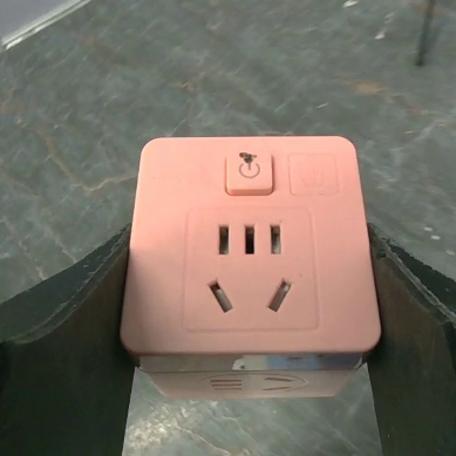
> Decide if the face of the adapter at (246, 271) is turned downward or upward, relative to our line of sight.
Upward.
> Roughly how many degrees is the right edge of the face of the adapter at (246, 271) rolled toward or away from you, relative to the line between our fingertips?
Away from me by 1 degree.
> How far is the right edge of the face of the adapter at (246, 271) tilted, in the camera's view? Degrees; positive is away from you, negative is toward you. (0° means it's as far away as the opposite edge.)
0
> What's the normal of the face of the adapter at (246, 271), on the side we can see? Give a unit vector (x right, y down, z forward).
[-0.04, -0.32, -0.95]
